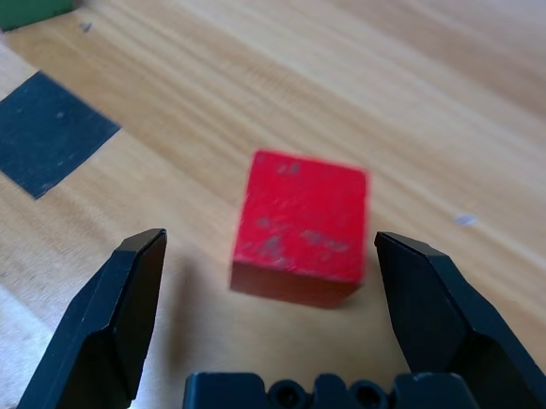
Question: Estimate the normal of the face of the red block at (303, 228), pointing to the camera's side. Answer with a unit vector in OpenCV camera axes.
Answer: x=0.12, y=-0.46, z=-0.88

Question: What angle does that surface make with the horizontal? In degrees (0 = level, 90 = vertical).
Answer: 0 degrees

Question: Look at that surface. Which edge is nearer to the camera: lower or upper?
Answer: lower

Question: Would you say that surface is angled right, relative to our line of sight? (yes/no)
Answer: yes

